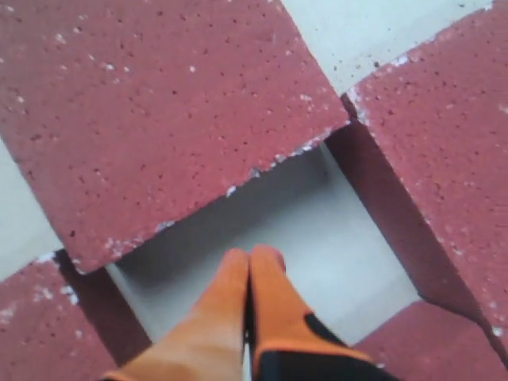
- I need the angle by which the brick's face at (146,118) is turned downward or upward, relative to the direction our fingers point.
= 26 degrees up
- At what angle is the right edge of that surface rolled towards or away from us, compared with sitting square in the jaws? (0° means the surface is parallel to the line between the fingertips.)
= 5 degrees away
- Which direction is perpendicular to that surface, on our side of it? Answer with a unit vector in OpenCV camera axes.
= [0.11, -0.06, -0.99]
